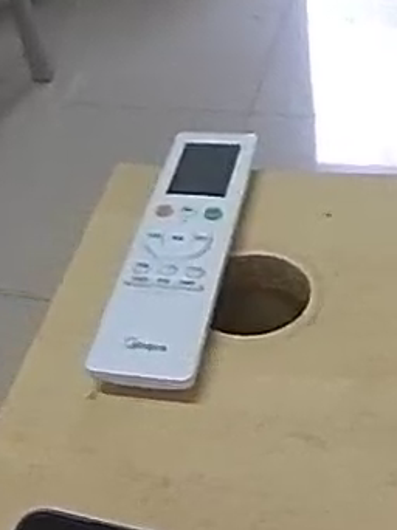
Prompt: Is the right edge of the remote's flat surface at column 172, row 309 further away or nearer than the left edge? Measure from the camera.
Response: Nearer.

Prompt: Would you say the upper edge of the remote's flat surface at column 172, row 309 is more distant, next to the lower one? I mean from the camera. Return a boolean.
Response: True

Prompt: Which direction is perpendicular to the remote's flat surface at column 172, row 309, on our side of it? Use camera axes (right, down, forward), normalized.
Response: x=-0.10, y=-0.74, z=-0.67

